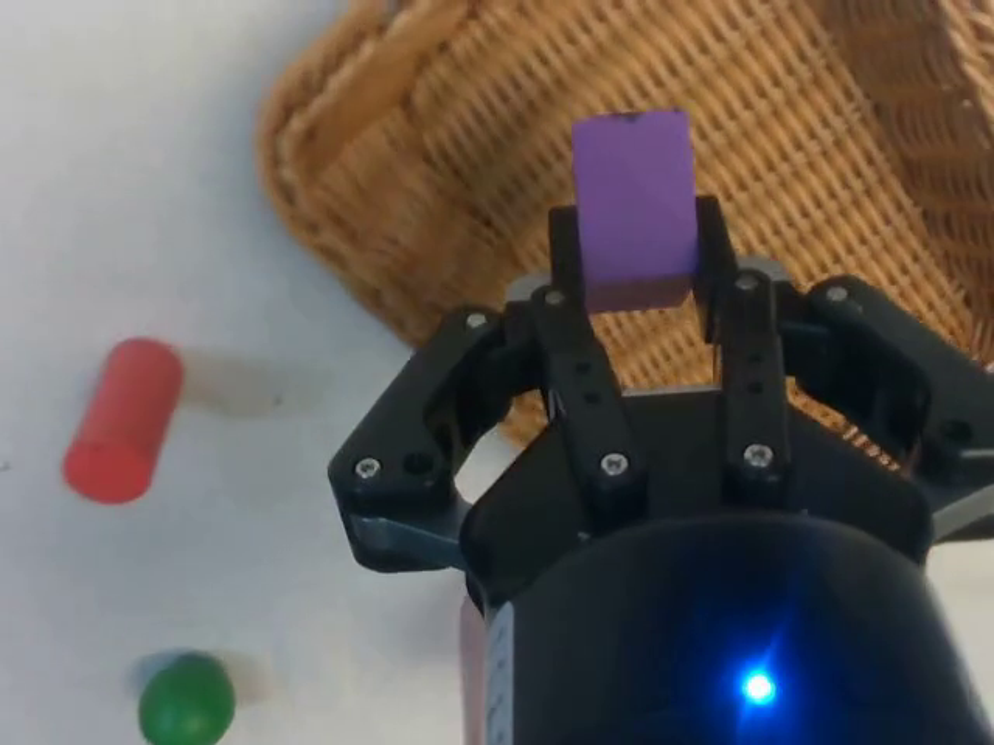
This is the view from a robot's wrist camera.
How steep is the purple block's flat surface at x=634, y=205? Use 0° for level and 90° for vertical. 37 degrees
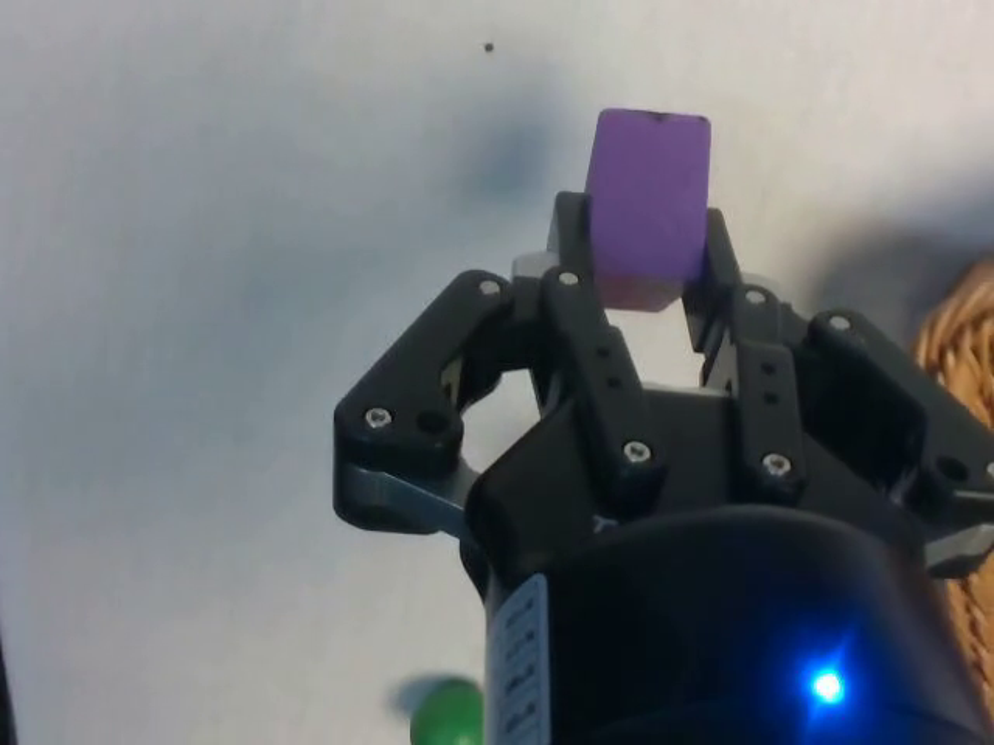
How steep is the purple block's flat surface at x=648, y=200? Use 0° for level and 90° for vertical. 48 degrees
